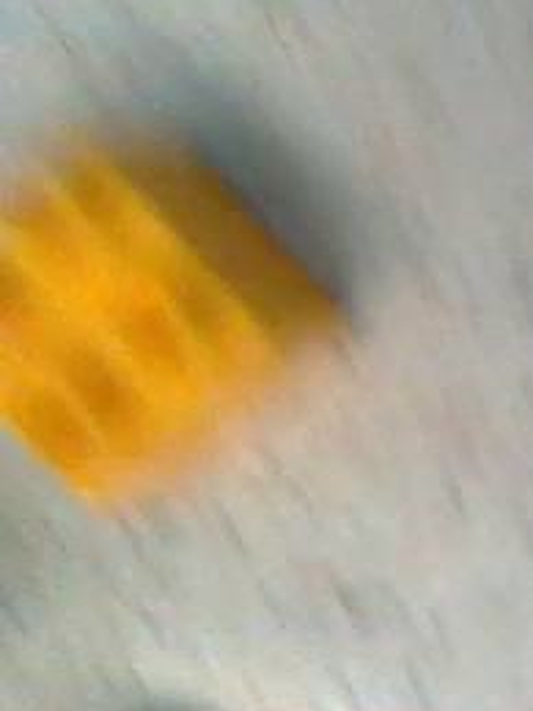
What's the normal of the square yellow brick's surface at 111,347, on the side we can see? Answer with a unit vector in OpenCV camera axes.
x=-0.50, y=0.12, z=-0.86
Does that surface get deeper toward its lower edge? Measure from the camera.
yes
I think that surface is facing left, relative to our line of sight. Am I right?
yes
